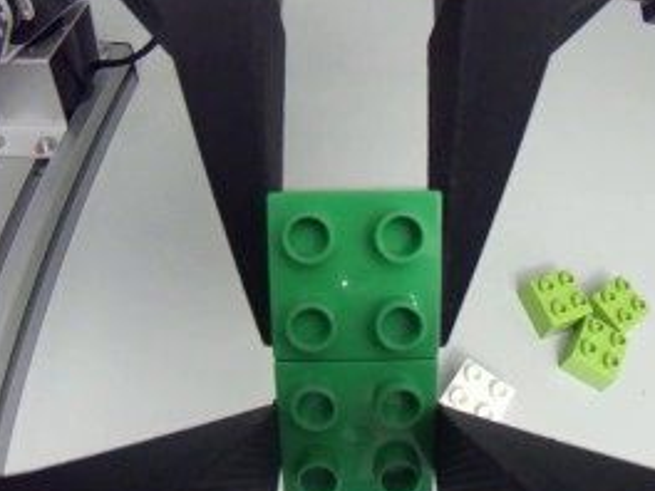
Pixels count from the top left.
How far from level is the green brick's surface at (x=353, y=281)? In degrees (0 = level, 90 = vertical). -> 41 degrees
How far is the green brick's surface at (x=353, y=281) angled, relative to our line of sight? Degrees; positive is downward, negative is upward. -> 10
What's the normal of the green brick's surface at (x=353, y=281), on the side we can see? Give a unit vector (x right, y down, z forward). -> x=-0.03, y=0.11, z=-0.99
